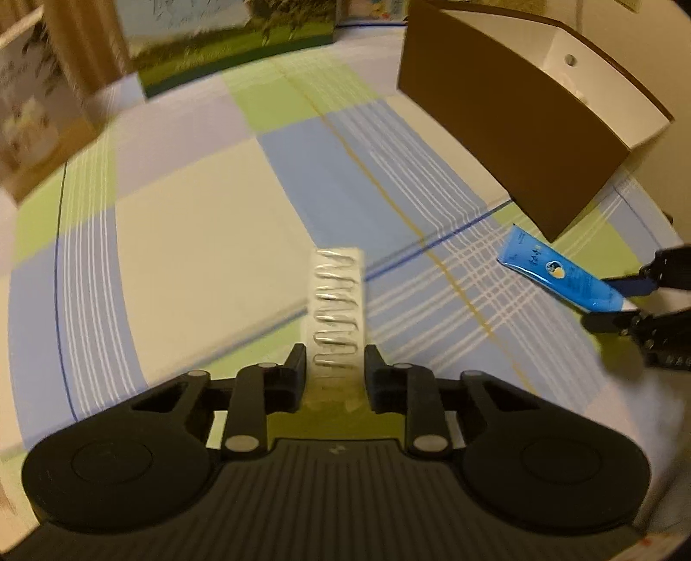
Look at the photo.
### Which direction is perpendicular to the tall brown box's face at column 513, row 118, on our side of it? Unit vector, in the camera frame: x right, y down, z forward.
(-0.86, 0.44, -0.24)

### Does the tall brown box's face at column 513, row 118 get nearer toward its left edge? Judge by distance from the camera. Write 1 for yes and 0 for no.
0

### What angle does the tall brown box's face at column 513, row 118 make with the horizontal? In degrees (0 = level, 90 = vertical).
88 degrees

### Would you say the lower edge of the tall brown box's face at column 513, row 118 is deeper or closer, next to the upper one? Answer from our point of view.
Deeper

